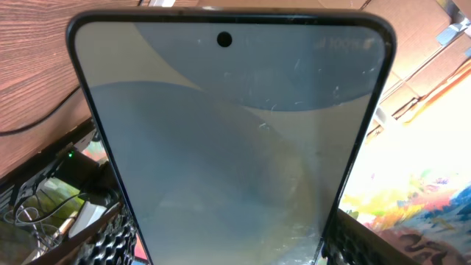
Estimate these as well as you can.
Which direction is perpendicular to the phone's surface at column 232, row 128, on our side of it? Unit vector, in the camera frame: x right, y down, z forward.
[-0.05, 0.51, -0.86]
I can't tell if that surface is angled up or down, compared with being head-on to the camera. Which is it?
down
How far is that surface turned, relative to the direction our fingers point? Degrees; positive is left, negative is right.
2
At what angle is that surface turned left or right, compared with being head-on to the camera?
left by 4 deg
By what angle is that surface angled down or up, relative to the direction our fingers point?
down by 5 deg
